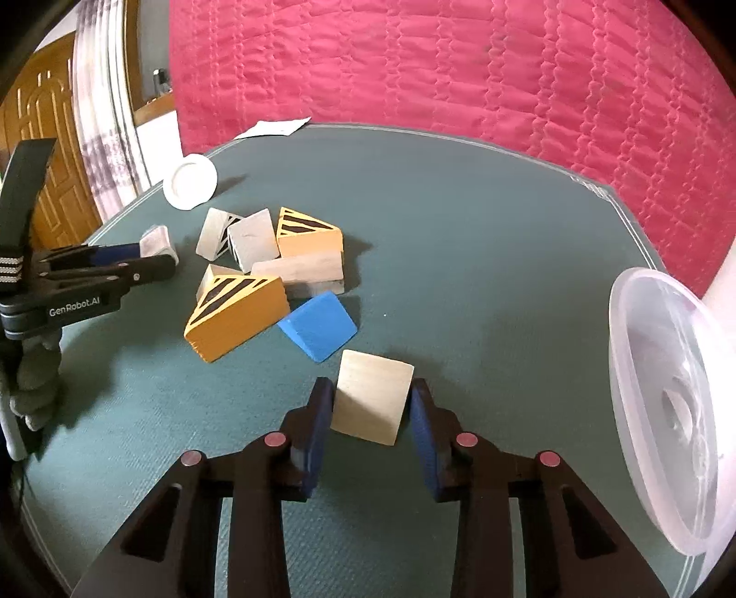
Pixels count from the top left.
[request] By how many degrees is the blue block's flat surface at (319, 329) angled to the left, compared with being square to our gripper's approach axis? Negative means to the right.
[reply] -29
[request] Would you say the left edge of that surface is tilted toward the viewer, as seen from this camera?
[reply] Yep.
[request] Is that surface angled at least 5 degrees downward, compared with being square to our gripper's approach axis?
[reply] Nope.
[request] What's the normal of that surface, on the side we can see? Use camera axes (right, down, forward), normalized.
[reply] (0.45, -0.14, -0.88)
